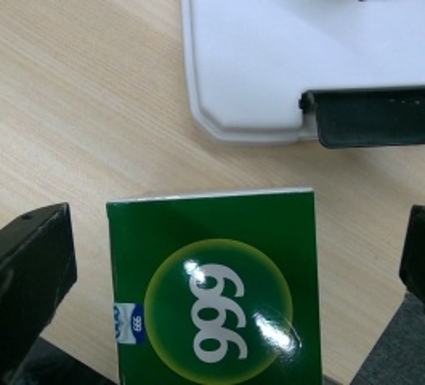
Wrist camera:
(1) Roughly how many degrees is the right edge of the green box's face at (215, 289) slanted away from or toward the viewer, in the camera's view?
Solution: Away by 2°.
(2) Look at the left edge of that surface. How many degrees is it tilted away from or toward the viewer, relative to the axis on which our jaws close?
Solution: 0°.
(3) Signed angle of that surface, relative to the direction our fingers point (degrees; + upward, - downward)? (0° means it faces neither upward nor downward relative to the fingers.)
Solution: 15
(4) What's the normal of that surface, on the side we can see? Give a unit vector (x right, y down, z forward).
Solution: x=0.02, y=0.05, z=-1.00
